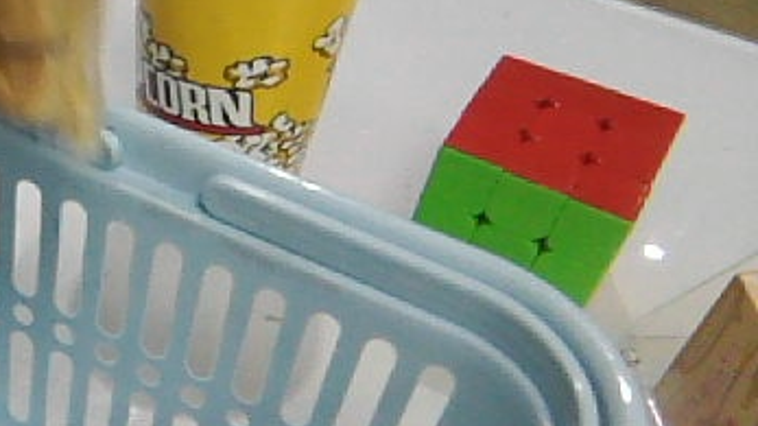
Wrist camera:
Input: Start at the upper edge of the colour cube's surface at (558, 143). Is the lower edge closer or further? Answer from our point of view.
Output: Closer.
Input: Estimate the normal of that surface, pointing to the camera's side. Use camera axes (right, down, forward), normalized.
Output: (0.22, -0.73, -0.64)
